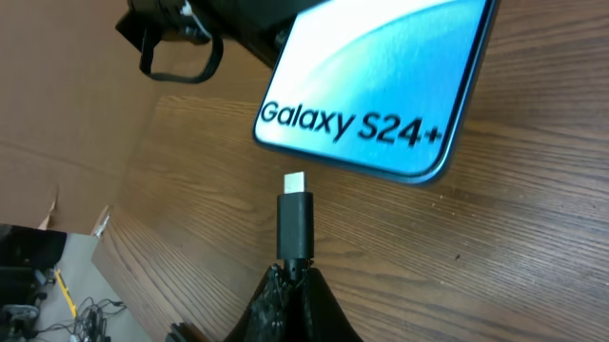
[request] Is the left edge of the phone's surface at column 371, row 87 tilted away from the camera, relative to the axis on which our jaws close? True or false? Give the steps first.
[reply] Normal (right, down, forward): x=-0.55, y=-0.26, z=-0.79
Line between the fingertips: x=1.00, y=0.01, z=0.00
Result: True
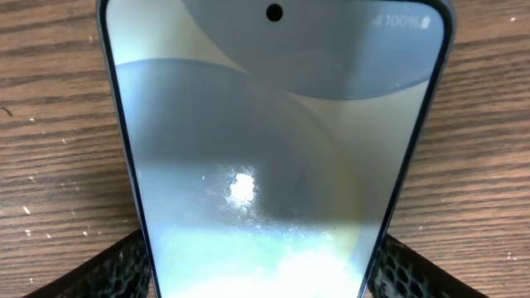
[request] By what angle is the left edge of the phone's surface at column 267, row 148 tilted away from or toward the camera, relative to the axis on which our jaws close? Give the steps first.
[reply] Normal (right, down, forward): x=-0.02, y=0.43, z=-0.90
Line between the fingertips: x=1.00, y=0.01, z=0.00
Result: 1 deg away
